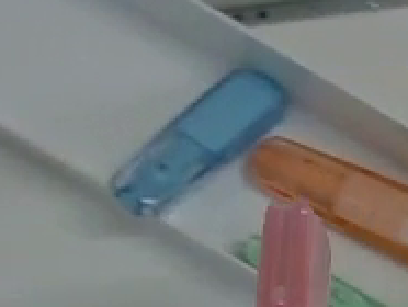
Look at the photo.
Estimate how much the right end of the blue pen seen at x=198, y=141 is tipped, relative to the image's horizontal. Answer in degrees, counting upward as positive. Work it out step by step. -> Ends: right x=277, y=82; left x=119, y=201
Result: 37
